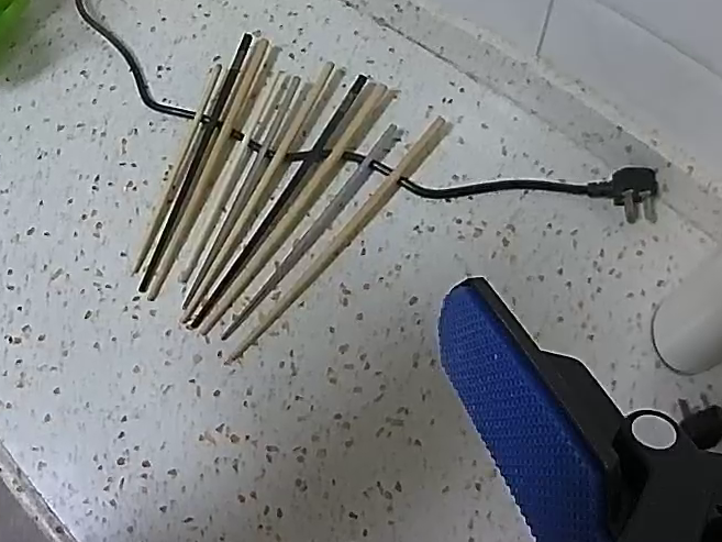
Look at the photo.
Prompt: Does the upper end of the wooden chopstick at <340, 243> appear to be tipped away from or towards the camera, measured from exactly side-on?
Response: away from the camera

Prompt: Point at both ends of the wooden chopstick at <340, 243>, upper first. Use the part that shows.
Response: <445, 120> and <228, 361>

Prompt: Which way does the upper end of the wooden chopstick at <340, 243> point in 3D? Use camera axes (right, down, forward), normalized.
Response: x=0.63, y=-0.72, z=0.29

